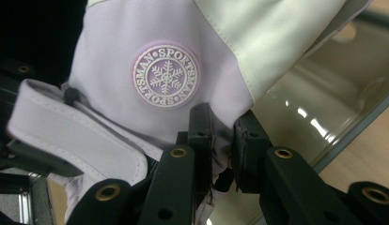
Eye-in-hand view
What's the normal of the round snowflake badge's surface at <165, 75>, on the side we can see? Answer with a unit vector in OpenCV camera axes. [0.01, 0.36, -0.93]
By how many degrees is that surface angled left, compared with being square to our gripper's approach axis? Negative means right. -2
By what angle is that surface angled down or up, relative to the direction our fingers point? 3° down
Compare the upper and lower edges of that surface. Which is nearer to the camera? The upper edge
